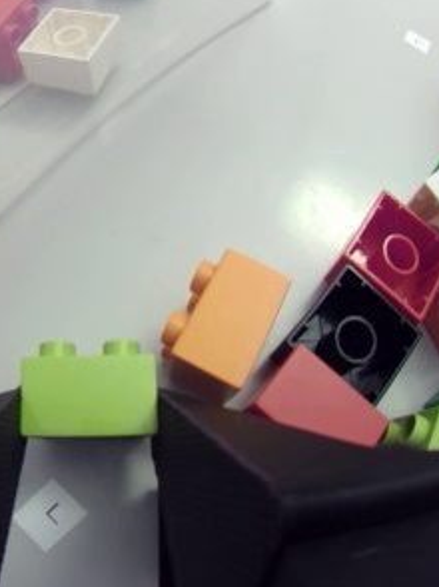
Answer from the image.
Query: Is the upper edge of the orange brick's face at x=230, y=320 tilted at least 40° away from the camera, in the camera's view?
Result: No
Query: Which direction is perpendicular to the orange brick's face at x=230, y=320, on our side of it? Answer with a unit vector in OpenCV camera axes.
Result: (0.11, -0.37, -0.92)
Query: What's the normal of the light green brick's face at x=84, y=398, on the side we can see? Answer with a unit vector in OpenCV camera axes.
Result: (0.25, -0.28, -0.93)
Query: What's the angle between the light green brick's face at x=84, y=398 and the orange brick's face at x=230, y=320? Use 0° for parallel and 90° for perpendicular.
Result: 10°
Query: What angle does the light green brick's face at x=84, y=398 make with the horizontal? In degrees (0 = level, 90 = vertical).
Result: 8°
